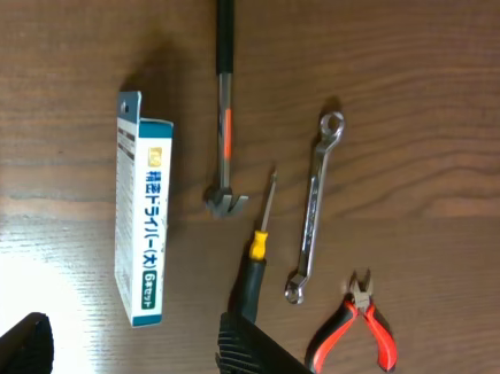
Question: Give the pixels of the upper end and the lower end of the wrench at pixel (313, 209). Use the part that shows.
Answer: (330, 111) and (296, 304)

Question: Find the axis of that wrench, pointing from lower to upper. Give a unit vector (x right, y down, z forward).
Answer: (0.11, -0.98, -0.18)

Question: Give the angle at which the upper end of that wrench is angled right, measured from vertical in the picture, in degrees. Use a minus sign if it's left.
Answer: 10

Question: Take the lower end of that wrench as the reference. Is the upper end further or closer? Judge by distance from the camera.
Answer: closer

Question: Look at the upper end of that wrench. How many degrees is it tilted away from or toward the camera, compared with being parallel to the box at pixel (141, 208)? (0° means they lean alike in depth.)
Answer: 1 degree away

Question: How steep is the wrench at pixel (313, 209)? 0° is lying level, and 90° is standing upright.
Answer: 1 degree

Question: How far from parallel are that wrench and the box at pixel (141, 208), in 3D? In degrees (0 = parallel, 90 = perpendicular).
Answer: 1 degree

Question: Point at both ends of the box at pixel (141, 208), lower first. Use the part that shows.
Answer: (136, 326) and (145, 92)

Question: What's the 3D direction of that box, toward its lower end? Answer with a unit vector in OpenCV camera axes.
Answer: (-0.10, 0.98, 0.20)

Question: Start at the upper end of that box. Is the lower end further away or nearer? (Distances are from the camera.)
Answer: further away

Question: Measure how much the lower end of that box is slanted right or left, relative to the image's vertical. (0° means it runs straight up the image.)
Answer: 2 degrees left

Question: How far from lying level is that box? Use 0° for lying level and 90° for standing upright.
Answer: 0 degrees

